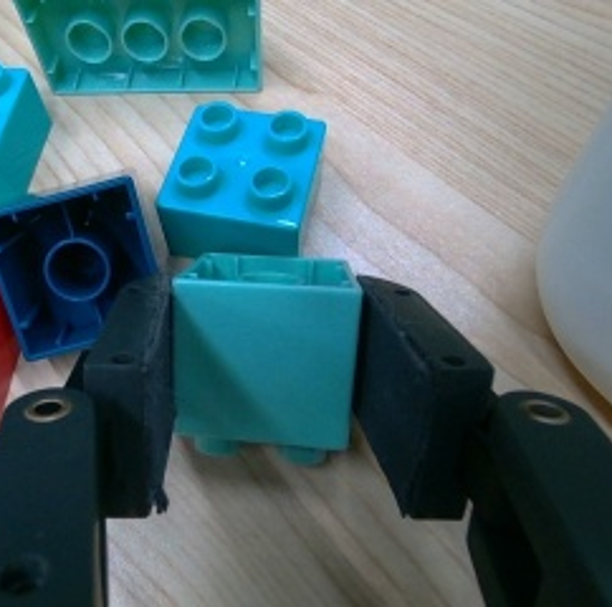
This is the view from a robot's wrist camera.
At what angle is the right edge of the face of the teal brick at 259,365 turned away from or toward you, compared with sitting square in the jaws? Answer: 7 degrees toward
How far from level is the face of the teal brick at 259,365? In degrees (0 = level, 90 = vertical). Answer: 43 degrees
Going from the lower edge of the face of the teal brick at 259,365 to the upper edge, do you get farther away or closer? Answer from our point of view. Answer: Closer
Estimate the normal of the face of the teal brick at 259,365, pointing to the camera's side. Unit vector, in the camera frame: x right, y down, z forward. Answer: [0.03, 0.25, -0.97]
